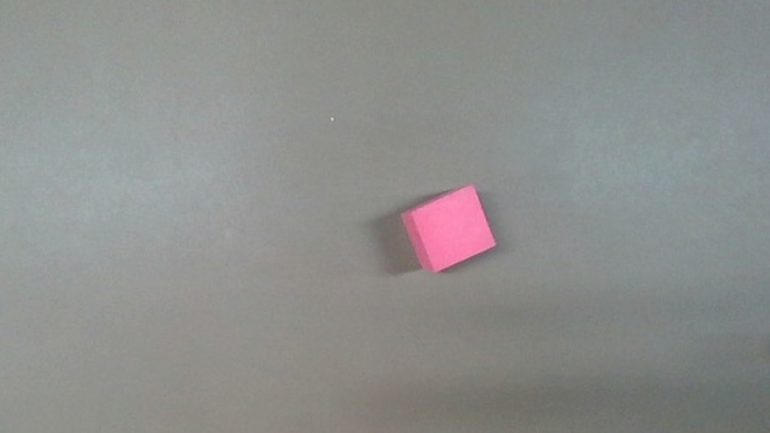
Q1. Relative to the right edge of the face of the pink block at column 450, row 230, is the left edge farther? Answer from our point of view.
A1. nope

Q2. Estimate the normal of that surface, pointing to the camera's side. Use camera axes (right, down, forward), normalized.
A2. x=0.12, y=-0.03, z=-0.99

